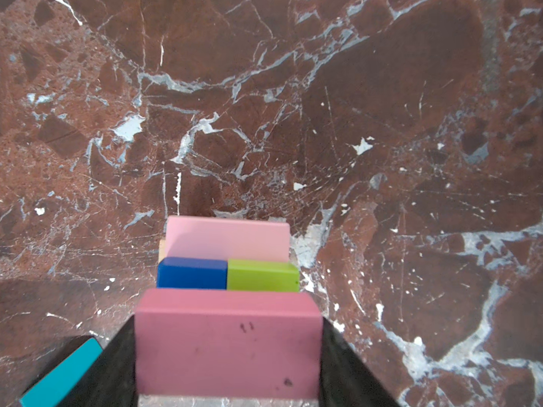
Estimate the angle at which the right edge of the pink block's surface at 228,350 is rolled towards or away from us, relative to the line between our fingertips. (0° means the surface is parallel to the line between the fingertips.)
towards by 2°
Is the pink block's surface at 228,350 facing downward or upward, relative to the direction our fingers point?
up
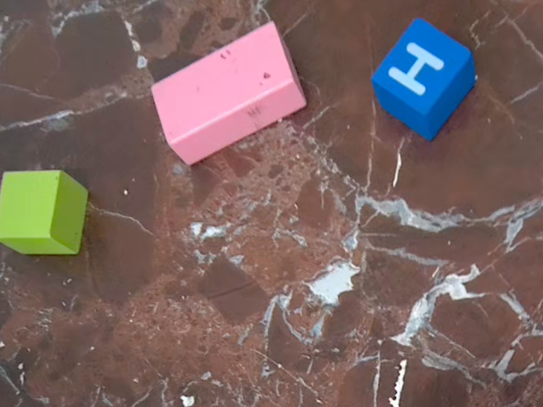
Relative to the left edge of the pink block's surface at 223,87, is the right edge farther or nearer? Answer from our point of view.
nearer
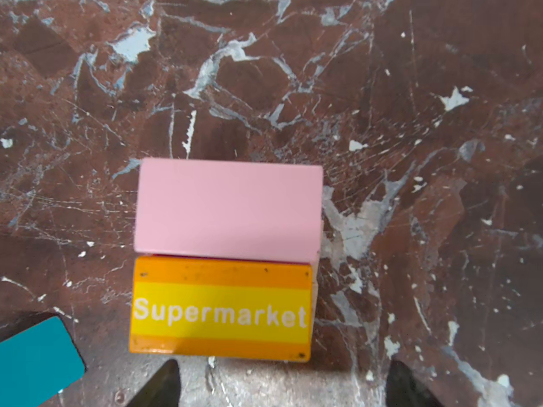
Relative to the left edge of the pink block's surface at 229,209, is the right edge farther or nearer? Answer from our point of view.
nearer
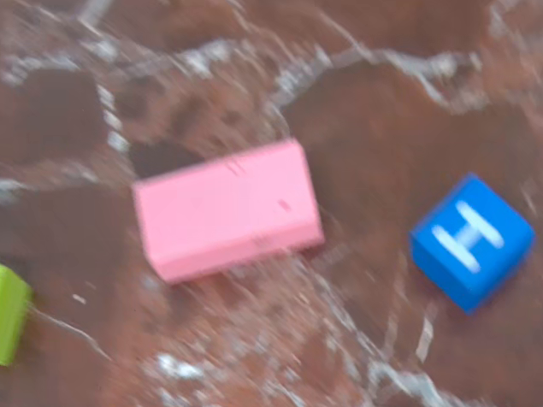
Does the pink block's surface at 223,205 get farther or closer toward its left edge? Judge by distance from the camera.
farther
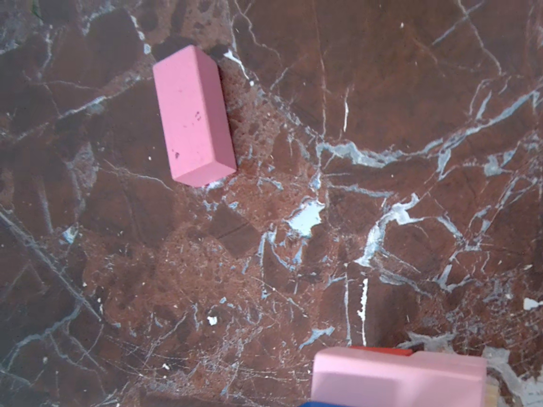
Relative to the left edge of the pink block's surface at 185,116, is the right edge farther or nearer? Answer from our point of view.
nearer
